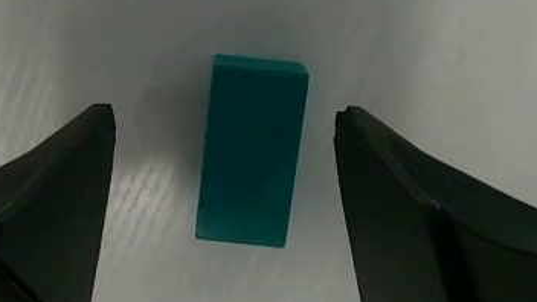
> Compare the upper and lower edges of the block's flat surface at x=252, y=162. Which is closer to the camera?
The upper edge
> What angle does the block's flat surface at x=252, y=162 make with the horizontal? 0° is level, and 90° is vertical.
4°
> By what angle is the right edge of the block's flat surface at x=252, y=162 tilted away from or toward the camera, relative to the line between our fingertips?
Toward the camera by 3°
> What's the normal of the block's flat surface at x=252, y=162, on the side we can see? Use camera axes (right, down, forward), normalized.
(0.02, 0.34, -0.94)
